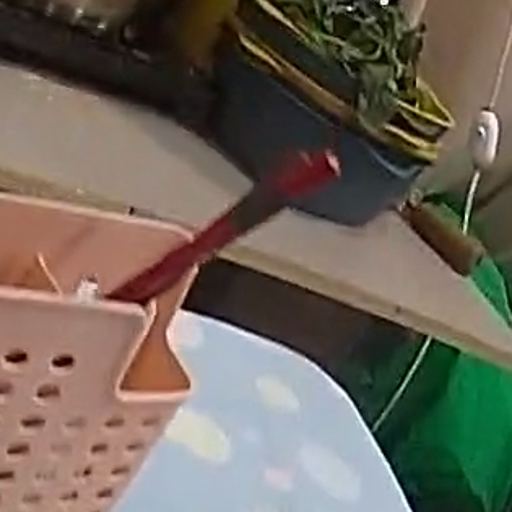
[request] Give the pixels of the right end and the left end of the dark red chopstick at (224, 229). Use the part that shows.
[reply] (333, 149) and (113, 308)
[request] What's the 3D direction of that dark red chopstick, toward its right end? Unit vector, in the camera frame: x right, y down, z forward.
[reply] x=0.76, y=-0.50, z=-0.41
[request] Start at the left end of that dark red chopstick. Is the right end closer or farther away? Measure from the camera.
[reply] closer
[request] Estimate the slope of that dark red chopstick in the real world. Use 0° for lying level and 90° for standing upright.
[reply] 66 degrees
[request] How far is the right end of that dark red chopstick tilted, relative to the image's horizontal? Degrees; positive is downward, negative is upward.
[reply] -36
